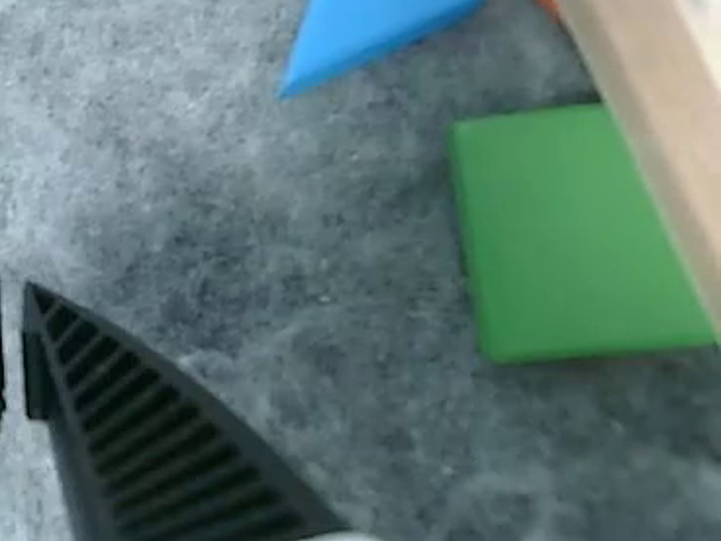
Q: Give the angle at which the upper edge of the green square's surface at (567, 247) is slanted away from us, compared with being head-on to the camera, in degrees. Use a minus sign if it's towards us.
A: 1
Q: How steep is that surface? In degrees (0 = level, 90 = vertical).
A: 3 degrees
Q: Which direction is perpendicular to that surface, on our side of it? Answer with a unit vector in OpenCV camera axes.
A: (0.01, 0.00, -1.00)
